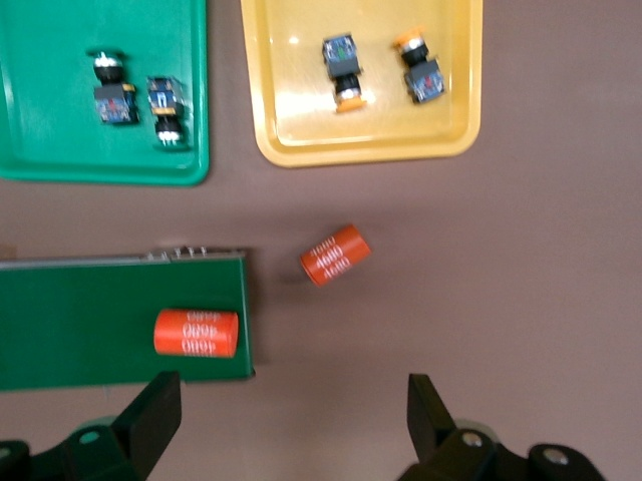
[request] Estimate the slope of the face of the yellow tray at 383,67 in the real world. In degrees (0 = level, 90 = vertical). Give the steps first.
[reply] Normal (right, down, forward): (0.06, 0.21, -0.98)
Up: (0.05, 0.22, -0.97)
Result: 1°
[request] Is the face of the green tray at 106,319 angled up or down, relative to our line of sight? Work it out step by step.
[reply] Normal (right, down, forward): (0.08, 0.22, -0.97)
Result: Down
